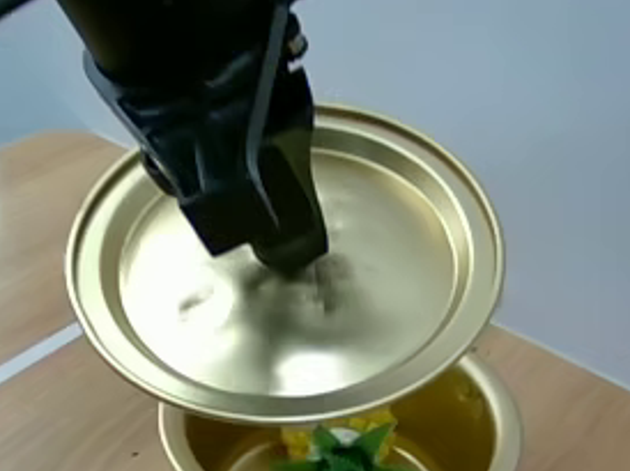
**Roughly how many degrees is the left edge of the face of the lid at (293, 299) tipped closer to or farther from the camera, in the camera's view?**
0 degrees.

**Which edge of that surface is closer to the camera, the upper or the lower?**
Lower.

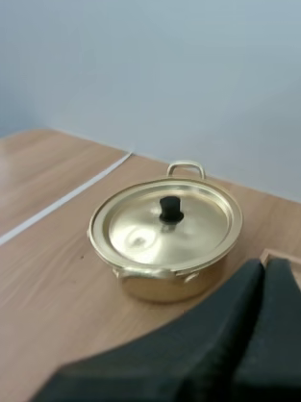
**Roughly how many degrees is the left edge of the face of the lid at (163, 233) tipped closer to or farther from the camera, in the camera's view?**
6 degrees farther.

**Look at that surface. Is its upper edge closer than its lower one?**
No.

